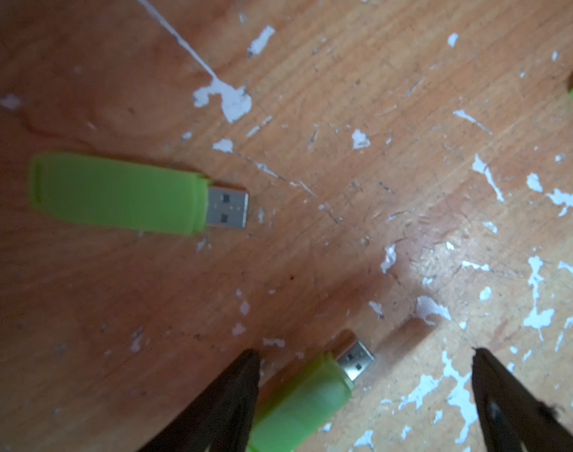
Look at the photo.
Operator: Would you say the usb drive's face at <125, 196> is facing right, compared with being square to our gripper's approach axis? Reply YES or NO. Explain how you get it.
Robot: Normal (right, down, forward): x=-0.09, y=0.21, z=-0.97
Fingers: x=0.26, y=-0.47, z=0.84
Result: YES
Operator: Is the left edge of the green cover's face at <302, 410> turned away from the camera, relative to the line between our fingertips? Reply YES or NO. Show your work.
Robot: Normal (right, down, forward): x=-0.11, y=0.14, z=-0.98
Line between the fingertips: x=0.95, y=0.00, z=-0.30
Result: NO
